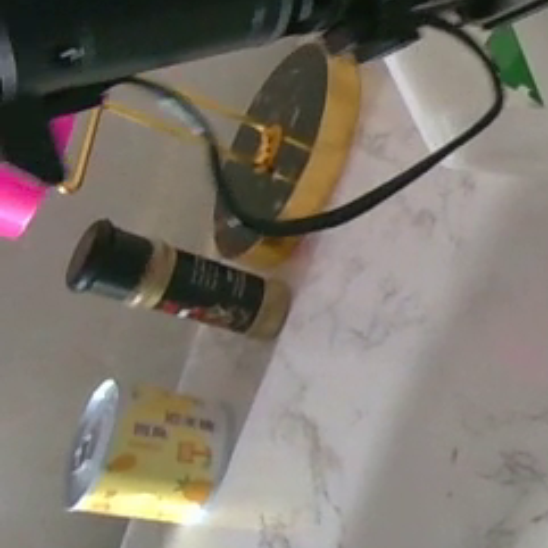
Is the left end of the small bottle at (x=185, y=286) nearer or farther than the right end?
nearer
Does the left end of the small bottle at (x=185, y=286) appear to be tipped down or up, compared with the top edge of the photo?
up
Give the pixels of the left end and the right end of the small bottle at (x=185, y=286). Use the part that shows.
(x=75, y=251) and (x=285, y=317)
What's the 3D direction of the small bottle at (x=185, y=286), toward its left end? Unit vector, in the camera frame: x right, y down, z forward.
(-0.88, -0.33, -0.35)
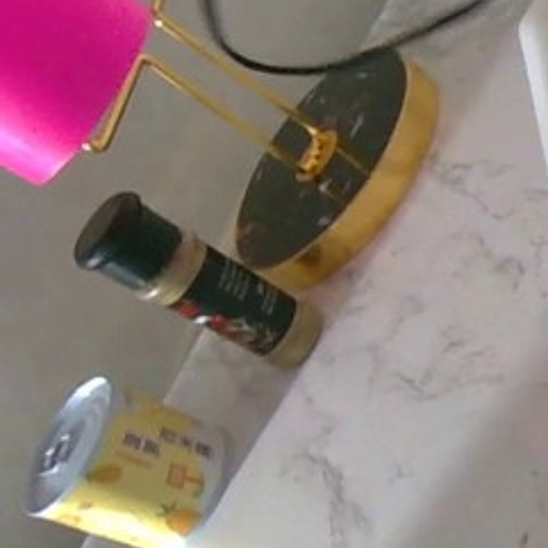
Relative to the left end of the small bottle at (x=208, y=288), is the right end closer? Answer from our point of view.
no
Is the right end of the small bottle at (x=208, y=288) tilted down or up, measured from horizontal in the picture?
down
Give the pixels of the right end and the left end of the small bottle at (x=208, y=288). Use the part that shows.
(x=312, y=347) and (x=89, y=220)
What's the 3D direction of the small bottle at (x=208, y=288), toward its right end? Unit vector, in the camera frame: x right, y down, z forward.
(0.79, 0.51, 0.35)
